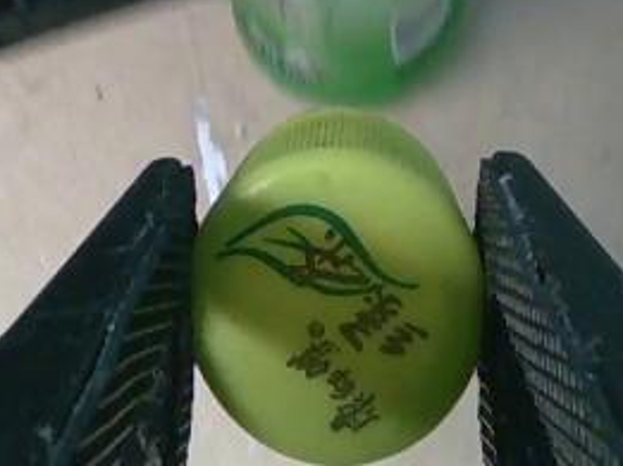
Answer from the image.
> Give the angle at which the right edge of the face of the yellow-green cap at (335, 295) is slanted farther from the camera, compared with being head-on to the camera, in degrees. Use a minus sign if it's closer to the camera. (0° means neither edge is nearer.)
-1
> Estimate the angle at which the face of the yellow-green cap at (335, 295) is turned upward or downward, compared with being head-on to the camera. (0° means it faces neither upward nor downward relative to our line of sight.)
24° down
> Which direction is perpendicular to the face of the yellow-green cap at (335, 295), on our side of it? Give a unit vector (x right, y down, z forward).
(-0.05, 0.36, -0.93)
